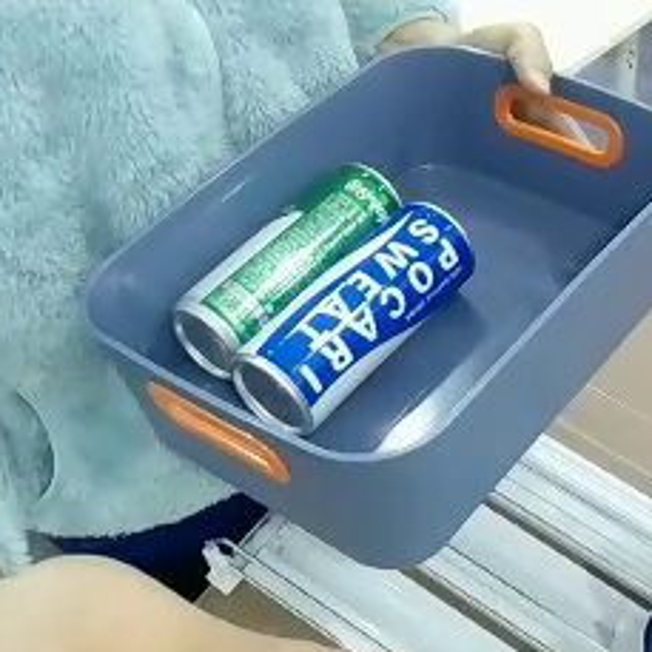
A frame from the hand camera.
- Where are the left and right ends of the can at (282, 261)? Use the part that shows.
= (183, 348) and (385, 177)
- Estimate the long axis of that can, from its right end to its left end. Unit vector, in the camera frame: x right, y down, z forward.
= x=-0.67, y=0.62, z=-0.42
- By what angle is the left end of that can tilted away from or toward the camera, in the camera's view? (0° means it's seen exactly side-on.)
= Toward by 26 deg.
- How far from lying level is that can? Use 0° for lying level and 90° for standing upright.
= 0 deg.
